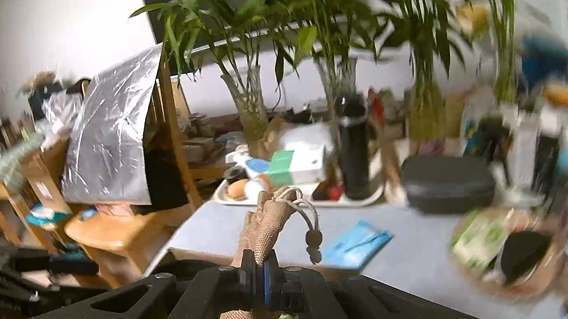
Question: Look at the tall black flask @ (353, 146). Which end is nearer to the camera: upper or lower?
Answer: upper

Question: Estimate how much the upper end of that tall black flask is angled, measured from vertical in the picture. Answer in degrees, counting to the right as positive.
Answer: -5

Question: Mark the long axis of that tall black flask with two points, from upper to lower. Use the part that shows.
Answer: (348, 93) and (357, 200)

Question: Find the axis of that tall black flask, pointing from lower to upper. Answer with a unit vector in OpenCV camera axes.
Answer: (-0.19, -0.86, -0.47)

